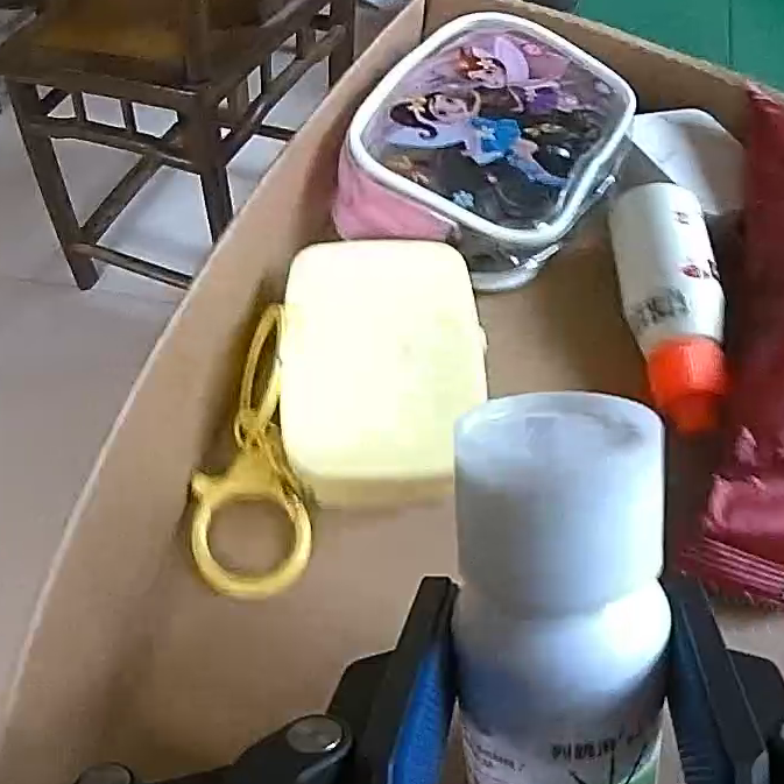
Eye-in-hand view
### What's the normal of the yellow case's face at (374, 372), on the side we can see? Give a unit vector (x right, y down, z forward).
x=0.10, y=-0.43, z=-0.90

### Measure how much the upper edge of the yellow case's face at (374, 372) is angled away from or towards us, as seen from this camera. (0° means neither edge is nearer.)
away by 27°

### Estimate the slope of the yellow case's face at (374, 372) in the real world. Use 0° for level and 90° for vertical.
8°

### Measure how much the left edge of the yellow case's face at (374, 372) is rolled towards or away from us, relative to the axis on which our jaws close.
towards by 17°

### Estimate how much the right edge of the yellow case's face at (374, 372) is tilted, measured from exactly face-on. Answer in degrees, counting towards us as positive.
-5

